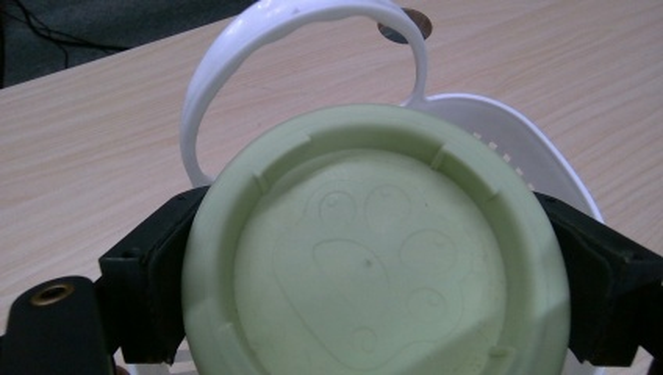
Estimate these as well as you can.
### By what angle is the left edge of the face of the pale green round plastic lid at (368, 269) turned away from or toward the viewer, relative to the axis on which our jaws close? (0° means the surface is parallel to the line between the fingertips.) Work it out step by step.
Normal (right, down, forward): x=-0.01, y=-0.31, z=-0.95
Line between the fingertips: x=1.00, y=0.00, z=0.00
Result: 0°

